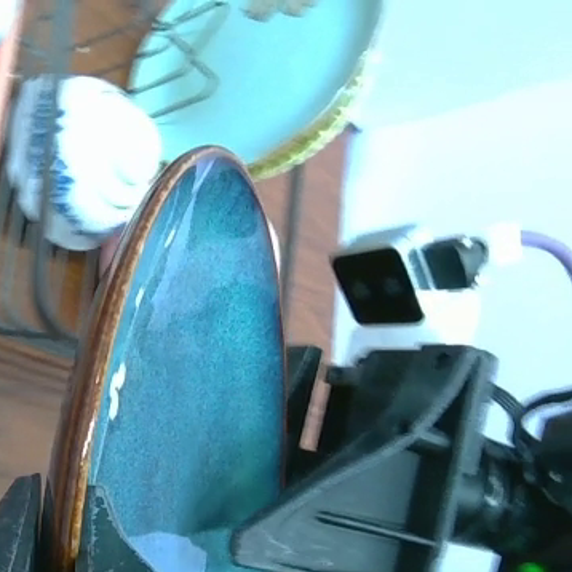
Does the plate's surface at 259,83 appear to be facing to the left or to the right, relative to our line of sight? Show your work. Normal (right, down, forward): [-0.34, -0.28, -0.90]
Result: left
